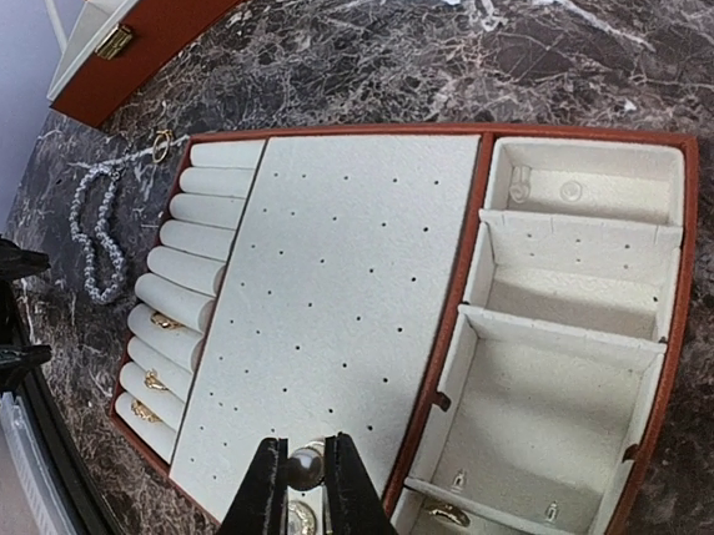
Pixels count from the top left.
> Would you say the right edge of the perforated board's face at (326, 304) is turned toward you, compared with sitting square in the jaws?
Yes.
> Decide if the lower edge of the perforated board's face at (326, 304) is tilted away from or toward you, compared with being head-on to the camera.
Toward me.
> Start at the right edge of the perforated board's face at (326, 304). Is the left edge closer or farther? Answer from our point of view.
Farther.
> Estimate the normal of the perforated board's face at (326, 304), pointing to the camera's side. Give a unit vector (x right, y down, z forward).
[-0.51, -0.23, -0.83]
